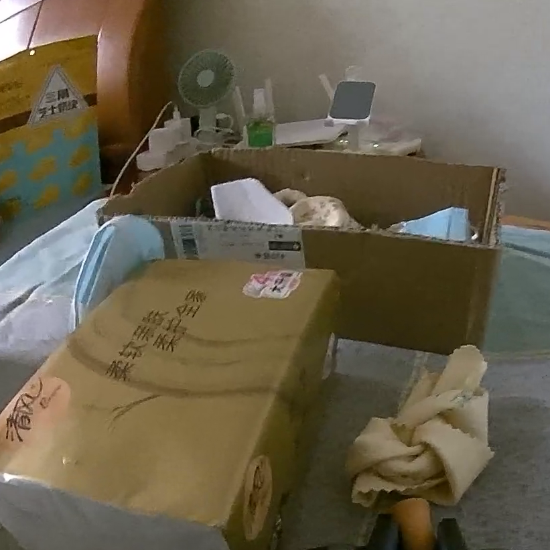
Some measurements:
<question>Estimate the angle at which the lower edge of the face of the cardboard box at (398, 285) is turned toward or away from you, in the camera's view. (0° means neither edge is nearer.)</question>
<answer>29 degrees away from me</answer>
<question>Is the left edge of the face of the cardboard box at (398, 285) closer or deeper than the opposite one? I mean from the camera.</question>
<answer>deeper</answer>
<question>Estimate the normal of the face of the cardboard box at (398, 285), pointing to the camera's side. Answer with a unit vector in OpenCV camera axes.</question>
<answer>(-0.38, 0.46, -0.80)</answer>
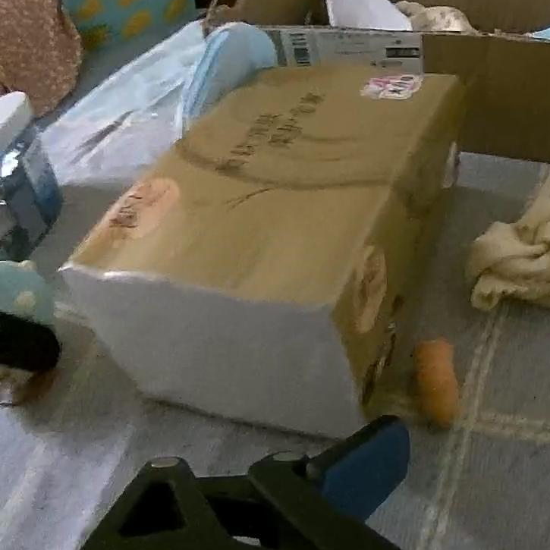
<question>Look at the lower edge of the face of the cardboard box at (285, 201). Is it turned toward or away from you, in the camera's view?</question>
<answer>toward me</answer>
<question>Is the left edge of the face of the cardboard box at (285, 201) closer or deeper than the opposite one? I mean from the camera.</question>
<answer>deeper</answer>
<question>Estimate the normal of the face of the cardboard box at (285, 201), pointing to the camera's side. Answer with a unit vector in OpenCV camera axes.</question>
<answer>(-0.23, -0.71, -0.66)</answer>
